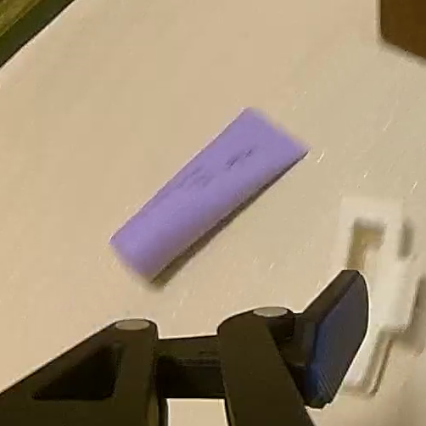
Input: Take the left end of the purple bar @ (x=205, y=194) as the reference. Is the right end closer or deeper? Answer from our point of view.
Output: deeper
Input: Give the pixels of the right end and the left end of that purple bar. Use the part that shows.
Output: (x=287, y=123) and (x=125, y=266)
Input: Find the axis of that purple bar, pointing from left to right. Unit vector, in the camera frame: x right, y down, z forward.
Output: [0.71, -0.63, 0.32]
